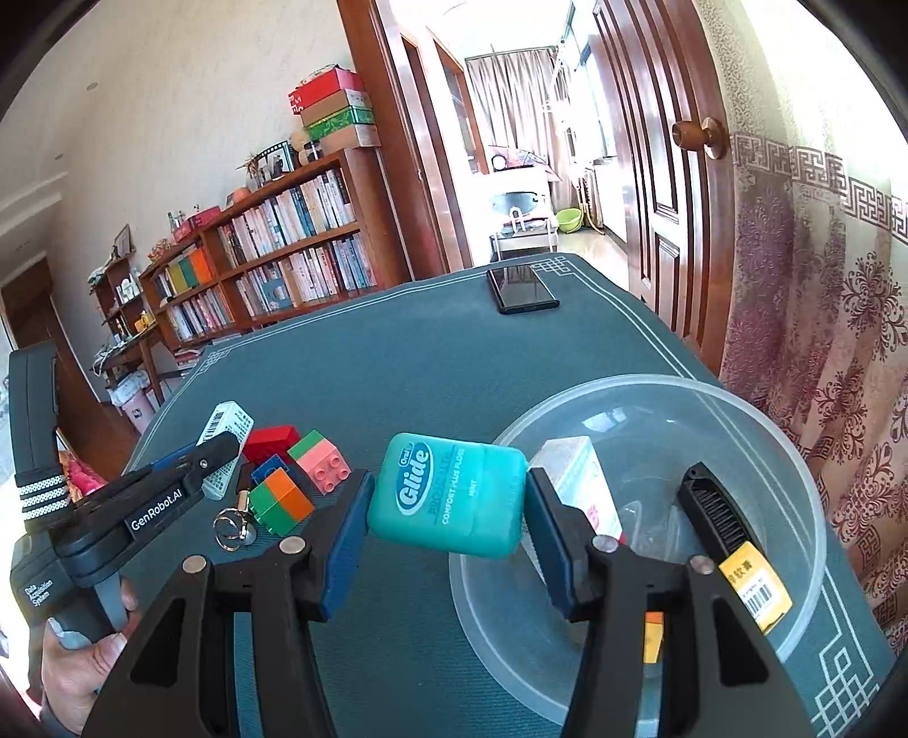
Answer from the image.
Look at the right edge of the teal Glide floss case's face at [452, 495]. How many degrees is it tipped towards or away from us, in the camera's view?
towards us by 2 degrees
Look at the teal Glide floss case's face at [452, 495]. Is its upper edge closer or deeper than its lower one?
deeper
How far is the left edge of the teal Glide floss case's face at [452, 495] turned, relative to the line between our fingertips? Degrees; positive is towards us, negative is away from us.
-3
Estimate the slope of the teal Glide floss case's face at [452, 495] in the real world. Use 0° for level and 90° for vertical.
22 degrees
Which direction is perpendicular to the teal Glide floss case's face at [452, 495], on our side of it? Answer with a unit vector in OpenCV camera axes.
(-0.03, -0.59, -0.80)
